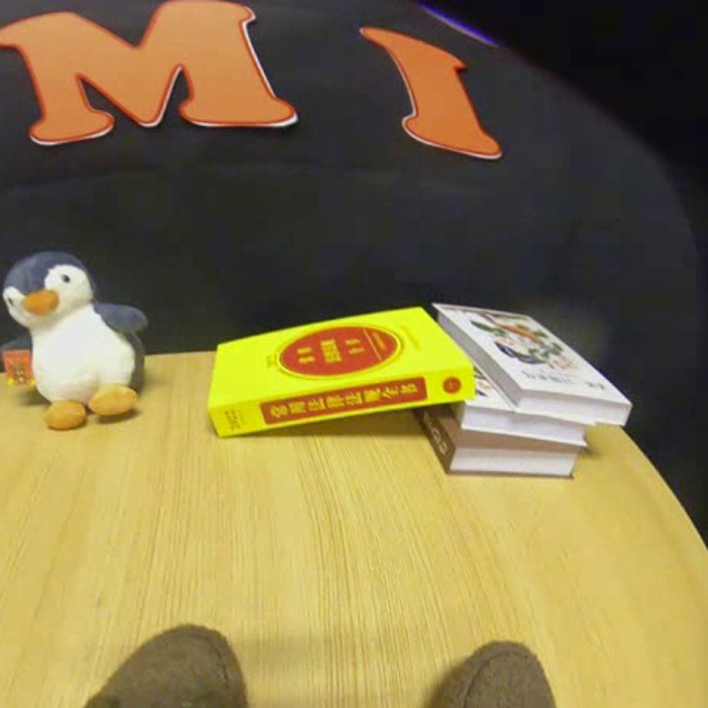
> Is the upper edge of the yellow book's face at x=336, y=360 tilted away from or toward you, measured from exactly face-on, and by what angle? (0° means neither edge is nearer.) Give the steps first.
Normal (right, down, forward): [-0.18, -0.89, -0.43]
Result: Away by 63 deg
